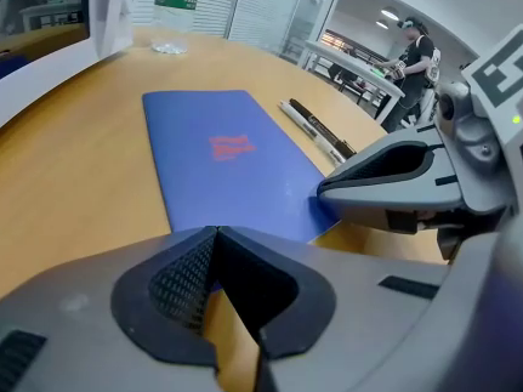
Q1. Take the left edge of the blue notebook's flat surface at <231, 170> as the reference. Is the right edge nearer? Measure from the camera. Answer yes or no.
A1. no

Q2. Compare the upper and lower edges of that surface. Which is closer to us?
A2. lower

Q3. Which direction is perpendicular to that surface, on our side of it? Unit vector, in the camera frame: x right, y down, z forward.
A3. (0.39, -0.52, -0.76)

